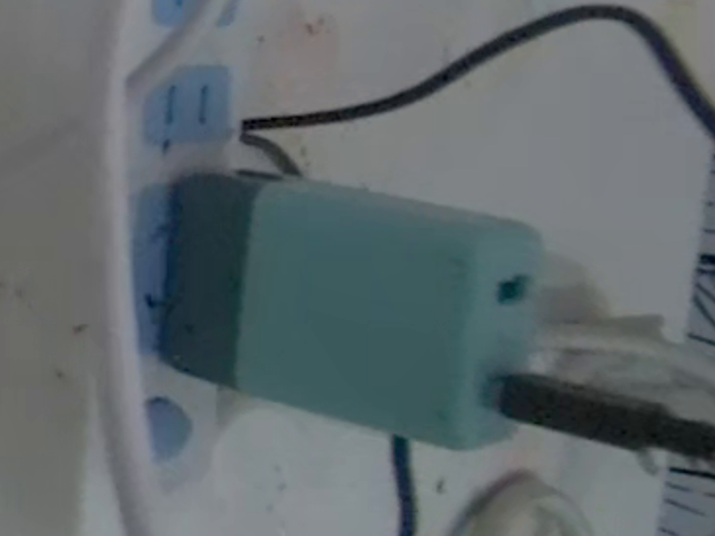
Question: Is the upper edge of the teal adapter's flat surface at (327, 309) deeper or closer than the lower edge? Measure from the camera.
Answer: Closer.

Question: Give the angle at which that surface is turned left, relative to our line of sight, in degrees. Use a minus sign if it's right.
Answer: 21

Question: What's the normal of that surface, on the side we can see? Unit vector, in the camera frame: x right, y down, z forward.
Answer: x=-0.34, y=0.12, z=-0.93

